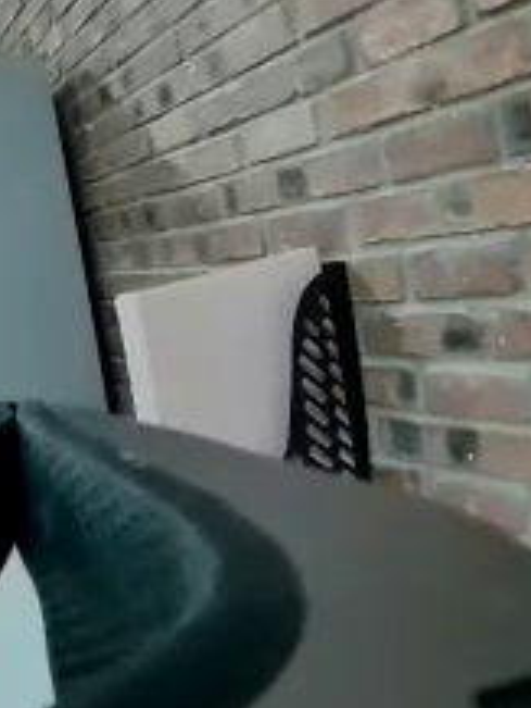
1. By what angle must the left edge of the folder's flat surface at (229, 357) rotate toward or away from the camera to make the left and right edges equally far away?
Turn it away from the camera by 37 deg
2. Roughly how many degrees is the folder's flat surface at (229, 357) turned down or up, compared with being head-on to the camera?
Down by 2 deg
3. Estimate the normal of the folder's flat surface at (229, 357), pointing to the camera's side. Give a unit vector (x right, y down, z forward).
[0.65, 0.02, -0.76]
